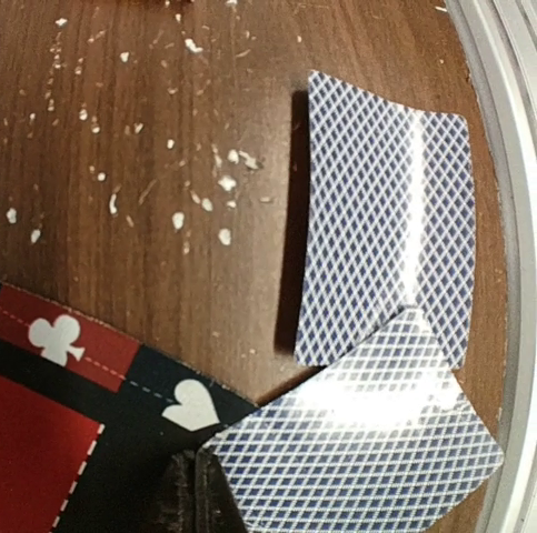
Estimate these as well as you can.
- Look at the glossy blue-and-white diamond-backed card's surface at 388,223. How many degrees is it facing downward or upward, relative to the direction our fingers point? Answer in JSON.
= {"direction": "up", "degrees": 25}
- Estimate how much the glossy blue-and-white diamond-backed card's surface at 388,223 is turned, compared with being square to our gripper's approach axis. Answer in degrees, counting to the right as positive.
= -3
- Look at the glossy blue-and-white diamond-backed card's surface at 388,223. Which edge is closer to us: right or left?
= Left.
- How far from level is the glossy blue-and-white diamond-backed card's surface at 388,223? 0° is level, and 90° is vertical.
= 6°.
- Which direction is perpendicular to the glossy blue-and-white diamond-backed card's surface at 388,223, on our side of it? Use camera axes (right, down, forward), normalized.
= (0.13, -0.04, -0.99)
